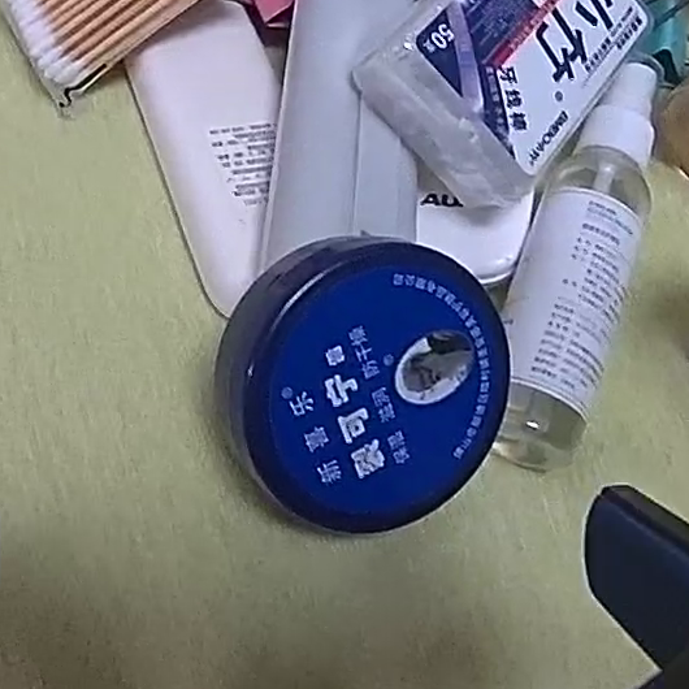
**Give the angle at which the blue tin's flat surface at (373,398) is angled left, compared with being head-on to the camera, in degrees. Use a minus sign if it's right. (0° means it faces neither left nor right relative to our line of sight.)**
-27

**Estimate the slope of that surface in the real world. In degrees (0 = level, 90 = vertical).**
47 degrees

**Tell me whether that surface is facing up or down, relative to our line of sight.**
Down

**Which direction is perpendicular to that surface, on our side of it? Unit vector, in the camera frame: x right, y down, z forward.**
x=0.42, y=0.19, z=-0.89

